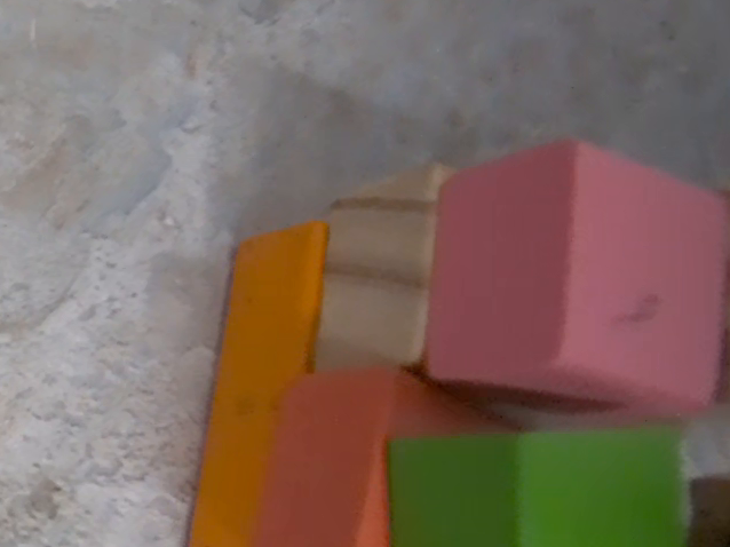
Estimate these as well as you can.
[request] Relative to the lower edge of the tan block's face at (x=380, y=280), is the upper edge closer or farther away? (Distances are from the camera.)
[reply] Farther away.
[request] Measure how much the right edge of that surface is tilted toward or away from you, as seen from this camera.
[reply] Toward by 33°.
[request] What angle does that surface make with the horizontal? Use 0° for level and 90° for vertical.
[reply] 88°.
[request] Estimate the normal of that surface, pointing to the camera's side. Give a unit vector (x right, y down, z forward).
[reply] [-0.53, -0.29, -0.80]
